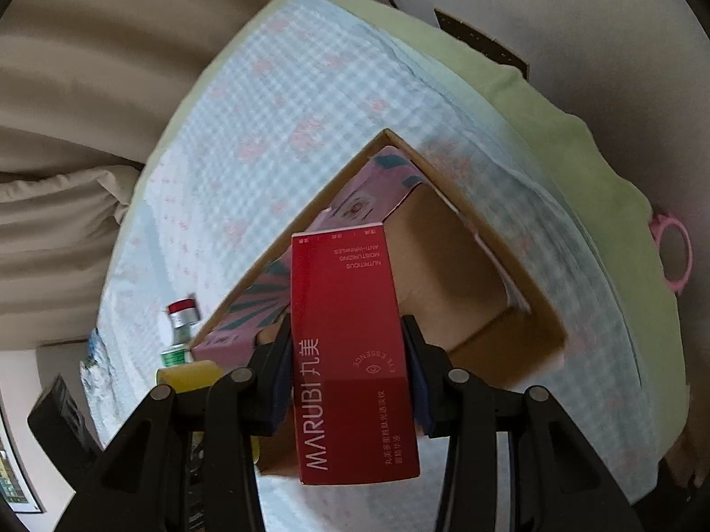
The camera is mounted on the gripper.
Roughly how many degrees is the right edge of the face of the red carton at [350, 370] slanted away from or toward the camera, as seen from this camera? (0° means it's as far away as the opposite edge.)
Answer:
6° toward the camera
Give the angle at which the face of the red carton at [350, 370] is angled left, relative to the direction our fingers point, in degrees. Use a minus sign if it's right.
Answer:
9
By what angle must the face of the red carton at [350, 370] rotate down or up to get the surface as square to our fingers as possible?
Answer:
turn it 44° down
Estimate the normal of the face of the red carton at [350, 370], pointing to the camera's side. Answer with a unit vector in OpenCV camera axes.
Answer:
x=-0.09, y=-0.44, z=-0.90
